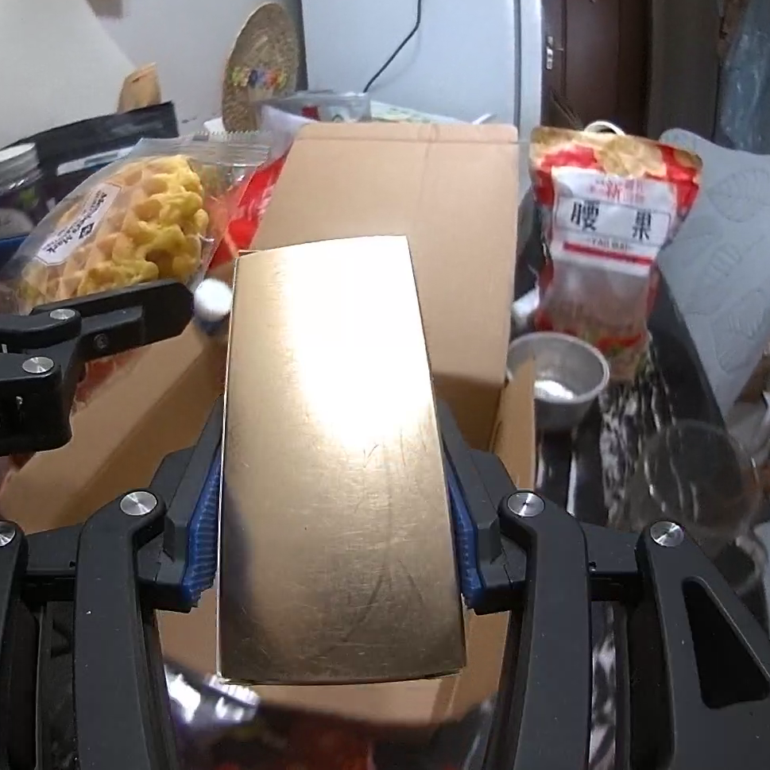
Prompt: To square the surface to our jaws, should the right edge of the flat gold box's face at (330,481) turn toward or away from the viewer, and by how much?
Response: Turn it 7 deg away from the viewer

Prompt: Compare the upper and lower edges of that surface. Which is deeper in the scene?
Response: Upper

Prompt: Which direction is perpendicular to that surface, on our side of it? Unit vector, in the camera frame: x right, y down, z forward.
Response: (-0.03, -0.39, -0.92)

